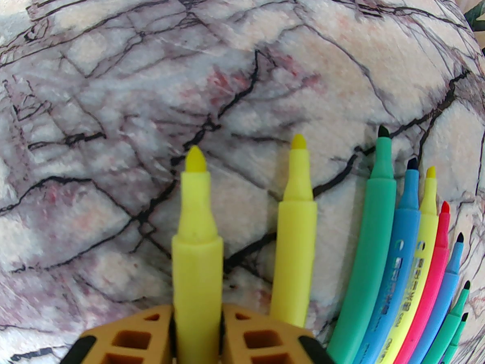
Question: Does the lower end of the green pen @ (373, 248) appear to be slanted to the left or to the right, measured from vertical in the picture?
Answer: to the left

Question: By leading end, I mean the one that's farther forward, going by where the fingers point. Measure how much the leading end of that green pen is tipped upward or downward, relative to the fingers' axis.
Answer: upward by 50 deg

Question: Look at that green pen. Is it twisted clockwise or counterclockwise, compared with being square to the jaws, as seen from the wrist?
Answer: clockwise

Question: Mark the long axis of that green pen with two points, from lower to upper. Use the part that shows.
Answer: (336, 363) and (383, 125)

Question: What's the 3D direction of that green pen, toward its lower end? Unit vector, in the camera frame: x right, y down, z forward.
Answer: [-0.19, 0.97, -0.16]

